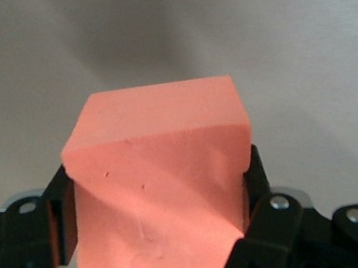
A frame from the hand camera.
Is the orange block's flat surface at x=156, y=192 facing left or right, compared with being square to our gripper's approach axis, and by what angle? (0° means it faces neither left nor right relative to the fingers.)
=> right by 1 degree
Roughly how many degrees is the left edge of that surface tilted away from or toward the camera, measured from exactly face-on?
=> away by 3 degrees
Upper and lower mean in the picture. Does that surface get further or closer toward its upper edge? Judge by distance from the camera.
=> closer
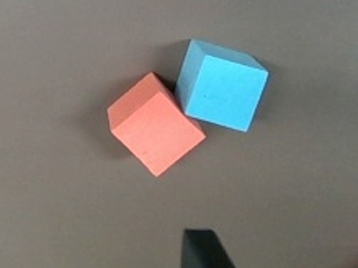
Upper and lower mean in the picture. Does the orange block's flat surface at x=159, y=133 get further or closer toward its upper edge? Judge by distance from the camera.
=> closer
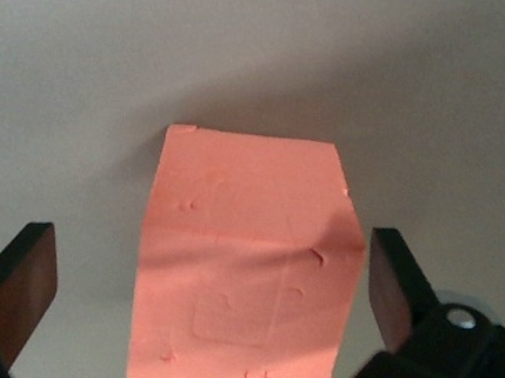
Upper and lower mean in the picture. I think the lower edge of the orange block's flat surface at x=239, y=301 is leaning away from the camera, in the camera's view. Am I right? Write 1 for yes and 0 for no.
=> 1
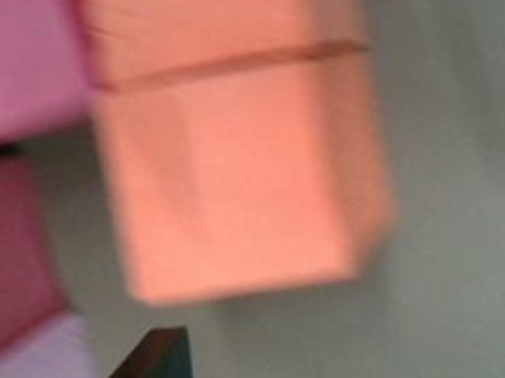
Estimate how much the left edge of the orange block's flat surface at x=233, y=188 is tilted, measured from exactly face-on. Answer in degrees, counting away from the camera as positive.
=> 23
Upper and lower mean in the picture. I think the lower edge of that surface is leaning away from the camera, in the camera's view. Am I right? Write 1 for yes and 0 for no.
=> 1
